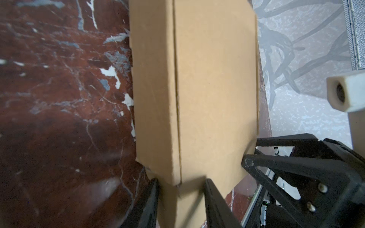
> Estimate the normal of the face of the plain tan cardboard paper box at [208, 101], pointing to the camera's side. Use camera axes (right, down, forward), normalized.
x=0.71, y=0.04, z=-0.70
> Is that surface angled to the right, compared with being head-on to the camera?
Yes.
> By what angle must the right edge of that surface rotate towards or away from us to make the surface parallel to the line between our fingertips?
Turn it 44° towards us.
